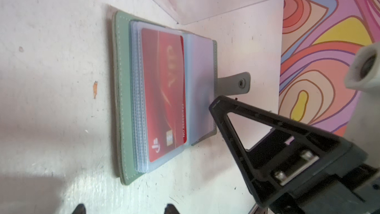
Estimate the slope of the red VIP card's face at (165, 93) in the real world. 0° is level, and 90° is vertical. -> 0°
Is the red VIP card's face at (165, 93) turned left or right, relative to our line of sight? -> Right
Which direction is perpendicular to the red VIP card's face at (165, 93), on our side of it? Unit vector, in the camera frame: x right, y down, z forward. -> x=0.88, y=0.04, z=-0.47
